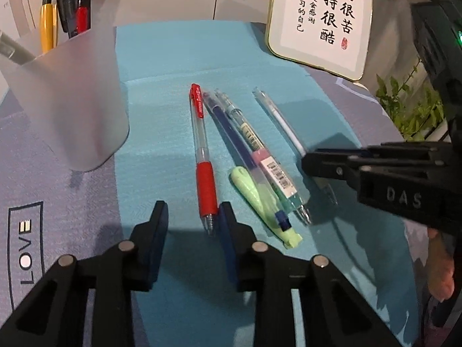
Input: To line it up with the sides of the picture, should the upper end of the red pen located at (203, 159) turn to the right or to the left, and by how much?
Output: turn it 7° to the right
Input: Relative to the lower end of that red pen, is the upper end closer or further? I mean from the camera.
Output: further
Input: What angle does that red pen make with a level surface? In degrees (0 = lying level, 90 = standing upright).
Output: 3°
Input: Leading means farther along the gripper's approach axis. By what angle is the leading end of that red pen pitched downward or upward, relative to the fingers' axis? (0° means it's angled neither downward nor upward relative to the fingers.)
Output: 39° upward
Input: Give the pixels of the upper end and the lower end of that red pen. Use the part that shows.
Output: (194, 84) and (211, 235)
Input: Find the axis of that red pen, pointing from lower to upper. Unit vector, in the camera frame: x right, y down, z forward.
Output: x=-0.17, y=-0.85, z=0.50
